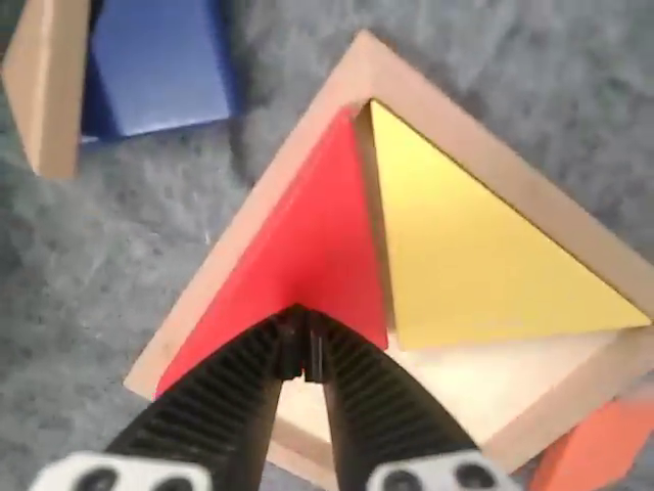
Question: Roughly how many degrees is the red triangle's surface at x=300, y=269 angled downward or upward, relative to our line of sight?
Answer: 29 degrees down

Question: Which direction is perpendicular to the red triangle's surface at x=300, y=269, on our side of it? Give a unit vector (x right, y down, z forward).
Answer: x=0.02, y=0.44, z=-0.90

